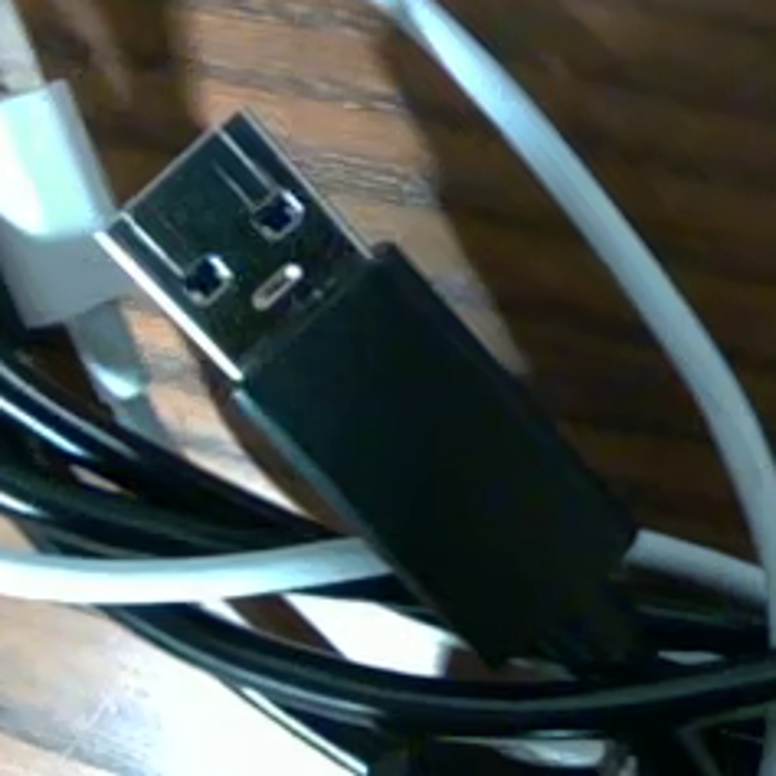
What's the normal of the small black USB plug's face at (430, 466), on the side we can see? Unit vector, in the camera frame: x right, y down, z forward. (0.04, 0.05, -1.00)
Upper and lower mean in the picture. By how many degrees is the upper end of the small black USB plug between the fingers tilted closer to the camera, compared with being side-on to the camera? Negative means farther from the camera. 4
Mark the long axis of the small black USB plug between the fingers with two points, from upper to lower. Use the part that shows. (175, 161) and (616, 668)
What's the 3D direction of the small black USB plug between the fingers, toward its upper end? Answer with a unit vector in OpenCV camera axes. (-0.65, -0.76, -0.02)
